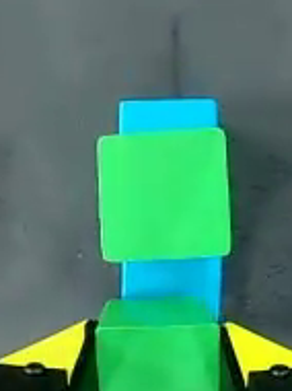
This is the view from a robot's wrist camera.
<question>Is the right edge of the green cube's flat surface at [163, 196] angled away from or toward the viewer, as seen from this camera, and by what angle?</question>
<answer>toward by 4 degrees</answer>
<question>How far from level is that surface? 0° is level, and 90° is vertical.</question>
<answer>1 degree</answer>
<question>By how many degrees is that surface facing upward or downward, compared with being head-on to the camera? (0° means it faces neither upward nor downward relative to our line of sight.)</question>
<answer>down by 1 degree</answer>
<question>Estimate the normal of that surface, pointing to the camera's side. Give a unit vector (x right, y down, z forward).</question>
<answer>x=-0.11, y=0.02, z=-0.99</answer>
